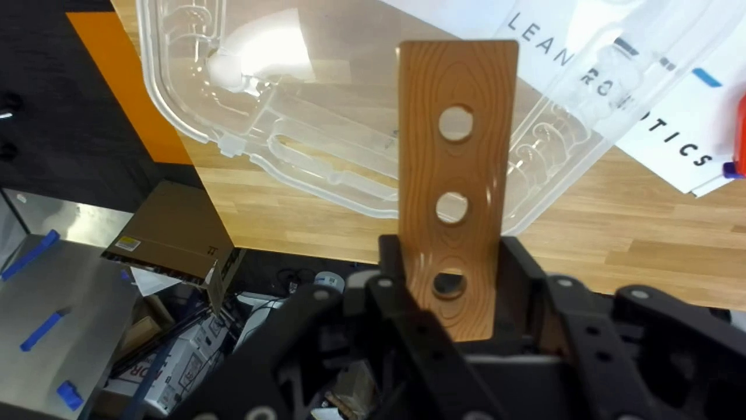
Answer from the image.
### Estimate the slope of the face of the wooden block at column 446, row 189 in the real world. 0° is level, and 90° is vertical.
33 degrees

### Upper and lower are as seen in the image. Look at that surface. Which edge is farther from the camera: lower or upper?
lower

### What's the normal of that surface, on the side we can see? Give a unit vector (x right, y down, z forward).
x=0.00, y=0.33, z=-0.95

